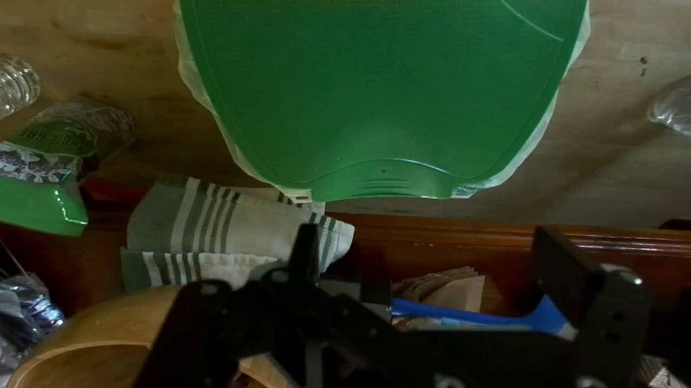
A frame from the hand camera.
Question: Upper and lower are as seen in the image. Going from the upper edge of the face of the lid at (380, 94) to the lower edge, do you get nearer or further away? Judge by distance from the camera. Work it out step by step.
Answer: Normal (right, down, forward): [0.03, 0.44, -0.90]
Result: Further away.

